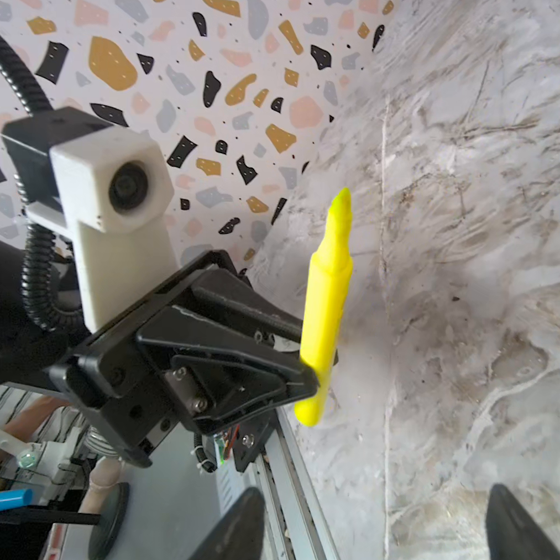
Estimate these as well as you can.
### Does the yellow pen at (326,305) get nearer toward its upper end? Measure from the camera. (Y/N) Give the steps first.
Ends: upper (339,187); lower (313,426)
Axis, lower to upper (right, down, forward): [0.01, -0.78, -0.63]
Result: Y

